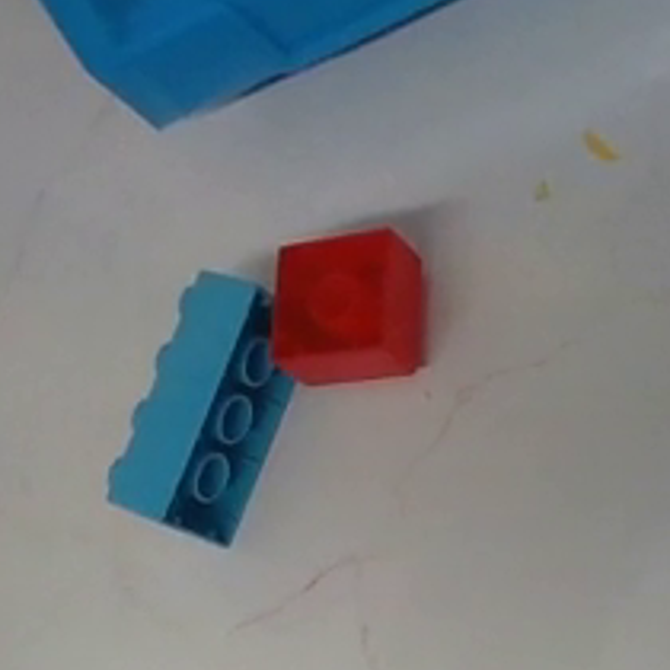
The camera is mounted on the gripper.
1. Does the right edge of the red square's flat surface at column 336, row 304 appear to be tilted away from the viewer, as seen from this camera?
Nope
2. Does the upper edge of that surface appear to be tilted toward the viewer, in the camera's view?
Nope
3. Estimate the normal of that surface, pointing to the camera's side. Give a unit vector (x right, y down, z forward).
x=-0.44, y=-0.25, z=-0.86
